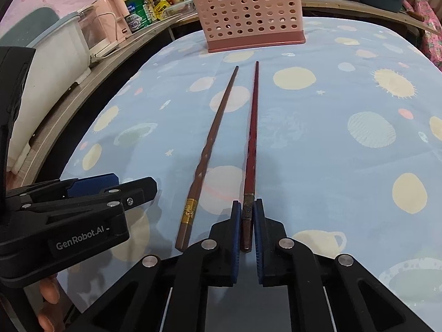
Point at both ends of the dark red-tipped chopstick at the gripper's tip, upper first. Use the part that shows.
(x=257, y=61) and (x=244, y=251)

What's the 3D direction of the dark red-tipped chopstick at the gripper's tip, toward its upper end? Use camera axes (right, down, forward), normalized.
x=0.14, y=-0.82, z=0.55

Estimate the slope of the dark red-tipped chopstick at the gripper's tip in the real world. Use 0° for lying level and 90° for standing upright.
1°.

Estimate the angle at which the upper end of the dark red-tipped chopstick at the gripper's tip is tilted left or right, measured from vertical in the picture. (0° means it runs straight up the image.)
Right by 4°.

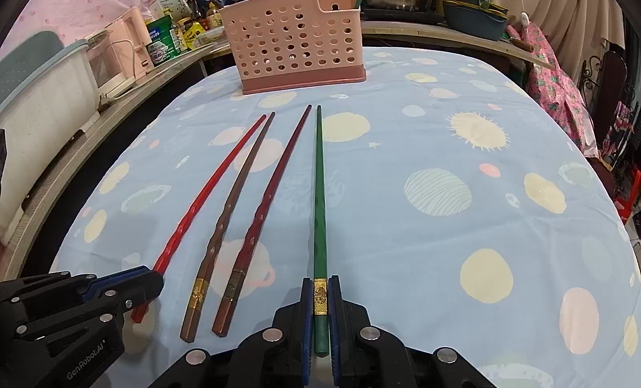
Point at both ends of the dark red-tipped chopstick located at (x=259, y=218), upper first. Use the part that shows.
(x=310, y=105) and (x=218, y=336)

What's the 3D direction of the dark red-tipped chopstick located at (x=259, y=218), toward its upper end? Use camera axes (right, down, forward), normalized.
x=0.18, y=-0.72, z=0.67

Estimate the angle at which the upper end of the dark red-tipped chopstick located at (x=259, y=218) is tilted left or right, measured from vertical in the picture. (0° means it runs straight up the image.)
Right by 22°.

